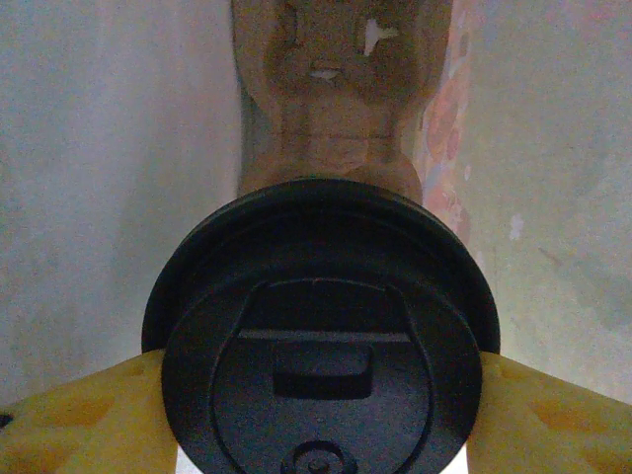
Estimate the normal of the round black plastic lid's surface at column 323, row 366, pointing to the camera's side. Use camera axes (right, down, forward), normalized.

[0.00, 0.26, -0.97]

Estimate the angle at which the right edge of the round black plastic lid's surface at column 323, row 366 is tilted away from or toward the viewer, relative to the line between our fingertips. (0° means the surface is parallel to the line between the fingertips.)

1° away.

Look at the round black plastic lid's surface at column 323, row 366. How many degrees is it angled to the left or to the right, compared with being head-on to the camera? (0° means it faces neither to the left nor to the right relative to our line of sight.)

1° right.

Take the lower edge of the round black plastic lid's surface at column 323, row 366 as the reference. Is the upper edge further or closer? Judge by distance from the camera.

Closer.

